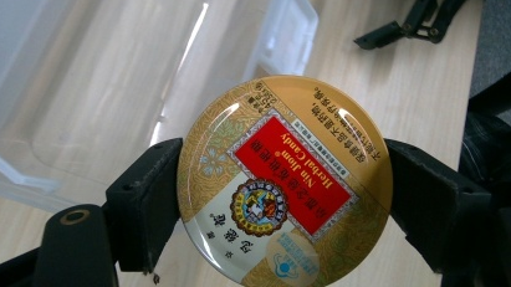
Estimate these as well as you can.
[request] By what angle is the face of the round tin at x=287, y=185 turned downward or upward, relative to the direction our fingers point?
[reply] upward by 19 degrees
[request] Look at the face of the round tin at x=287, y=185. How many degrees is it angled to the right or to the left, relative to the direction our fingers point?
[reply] to the right by 1 degree
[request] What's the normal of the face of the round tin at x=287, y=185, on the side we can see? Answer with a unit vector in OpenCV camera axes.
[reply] x=0.02, y=-0.01, z=-1.00
